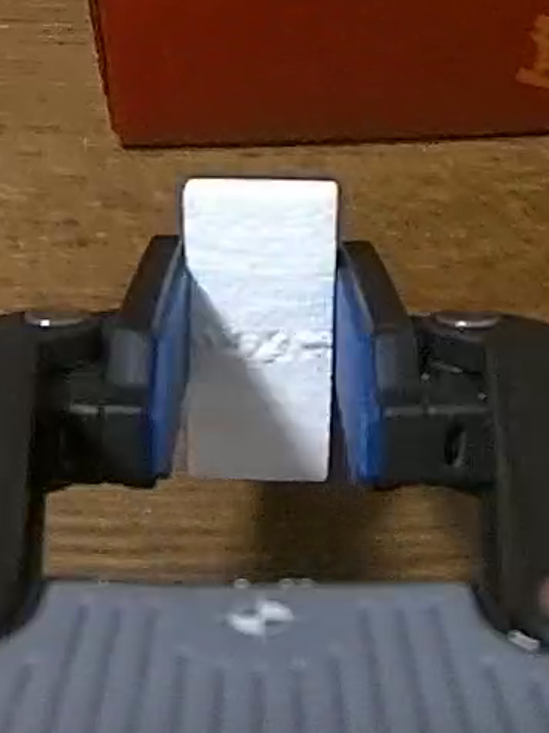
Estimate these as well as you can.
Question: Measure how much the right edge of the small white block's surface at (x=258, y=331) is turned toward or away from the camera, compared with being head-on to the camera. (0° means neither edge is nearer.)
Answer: 4° toward the camera

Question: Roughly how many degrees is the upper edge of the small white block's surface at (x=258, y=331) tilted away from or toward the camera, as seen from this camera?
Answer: 3° toward the camera

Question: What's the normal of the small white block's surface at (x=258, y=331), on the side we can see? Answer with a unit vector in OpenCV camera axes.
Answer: (-0.06, 0.09, -0.99)

